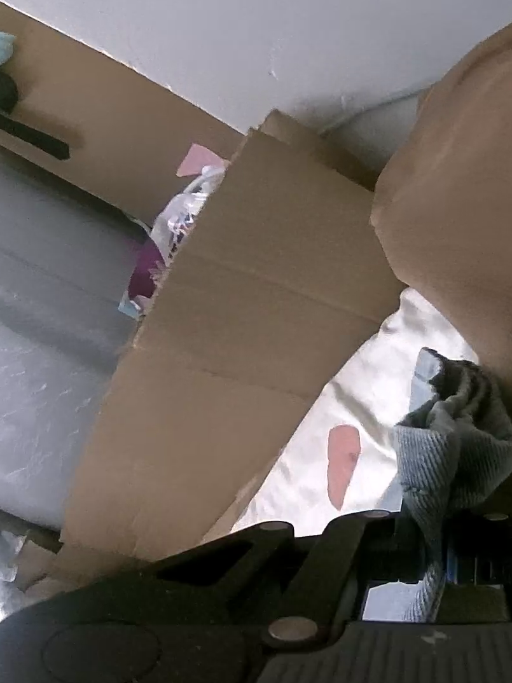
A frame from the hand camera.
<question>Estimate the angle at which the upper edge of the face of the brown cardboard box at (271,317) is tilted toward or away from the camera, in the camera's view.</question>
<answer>toward by 41 degrees</answer>
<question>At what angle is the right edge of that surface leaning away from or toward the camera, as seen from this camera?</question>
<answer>0 degrees</answer>
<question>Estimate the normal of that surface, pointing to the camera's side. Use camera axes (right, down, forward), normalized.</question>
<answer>x=-0.01, y=0.69, z=-0.73</answer>
